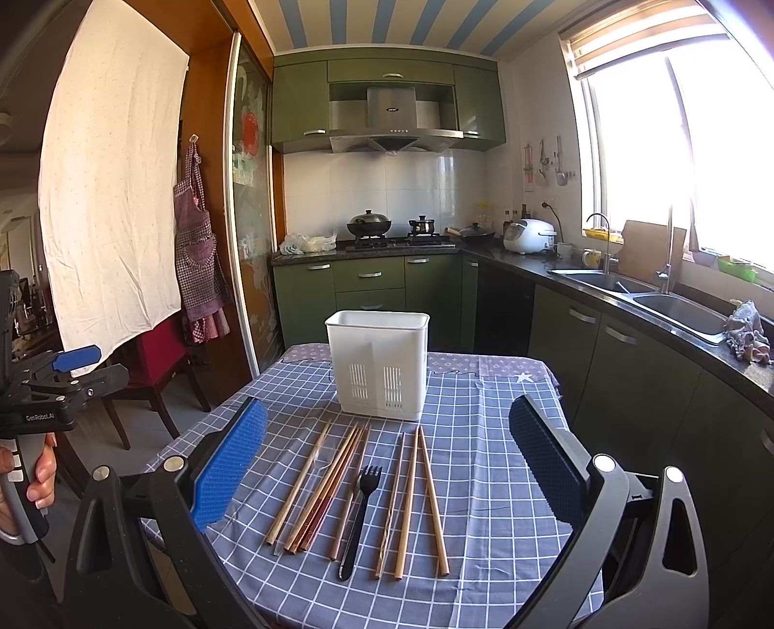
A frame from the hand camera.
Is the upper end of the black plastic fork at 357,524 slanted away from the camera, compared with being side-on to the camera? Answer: yes
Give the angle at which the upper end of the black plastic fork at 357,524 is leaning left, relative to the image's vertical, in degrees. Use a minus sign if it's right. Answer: -15
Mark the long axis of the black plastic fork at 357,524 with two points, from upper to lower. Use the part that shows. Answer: 372,464 and 342,581
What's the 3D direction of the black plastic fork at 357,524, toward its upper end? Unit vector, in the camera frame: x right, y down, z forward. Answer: (0.15, -0.38, 0.91)
